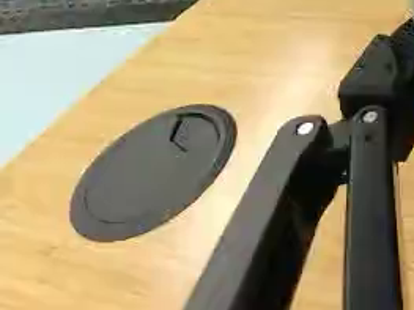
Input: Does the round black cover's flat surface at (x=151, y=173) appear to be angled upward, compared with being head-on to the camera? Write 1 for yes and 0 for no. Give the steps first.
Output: Normal (right, down, forward): (-0.45, -0.56, -0.69)
Result: 1
